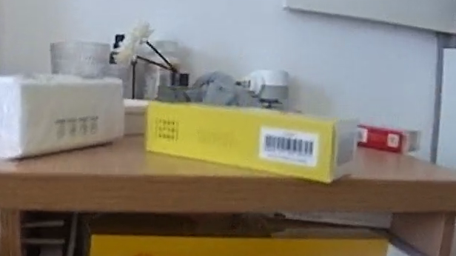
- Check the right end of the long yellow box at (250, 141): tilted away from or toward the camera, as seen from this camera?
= Toward the camera.
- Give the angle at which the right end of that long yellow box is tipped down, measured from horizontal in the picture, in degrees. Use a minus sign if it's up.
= 8
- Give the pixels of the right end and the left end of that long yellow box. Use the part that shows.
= (356, 156) and (144, 127)
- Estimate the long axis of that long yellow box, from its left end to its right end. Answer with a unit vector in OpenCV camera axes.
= [0.86, 0.10, -0.51]
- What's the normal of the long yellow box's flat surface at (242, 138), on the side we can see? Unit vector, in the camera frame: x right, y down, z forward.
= [-0.51, 0.04, -0.86]
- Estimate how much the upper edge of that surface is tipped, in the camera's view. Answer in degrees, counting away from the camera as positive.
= -4
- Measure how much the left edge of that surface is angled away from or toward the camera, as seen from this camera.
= 29° away from the camera.
